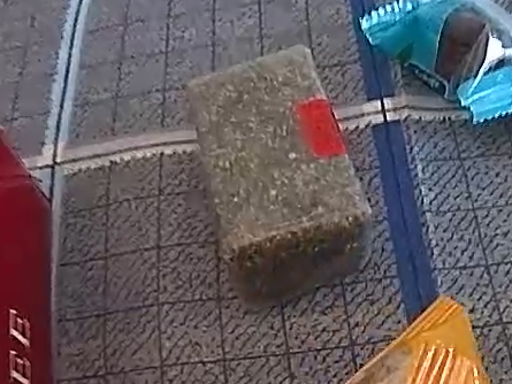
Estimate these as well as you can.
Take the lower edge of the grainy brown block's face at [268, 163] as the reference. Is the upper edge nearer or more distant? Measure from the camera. More distant.
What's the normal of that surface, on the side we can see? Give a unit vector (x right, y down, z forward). [-0.14, -0.54, -0.83]
